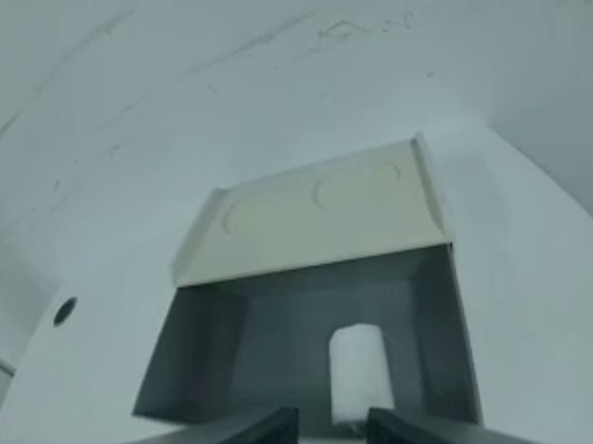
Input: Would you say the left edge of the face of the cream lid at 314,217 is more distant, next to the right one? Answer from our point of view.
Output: yes
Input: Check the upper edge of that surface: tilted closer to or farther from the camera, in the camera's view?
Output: farther
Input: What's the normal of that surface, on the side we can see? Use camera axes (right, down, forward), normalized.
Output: (-0.41, -0.72, -0.56)
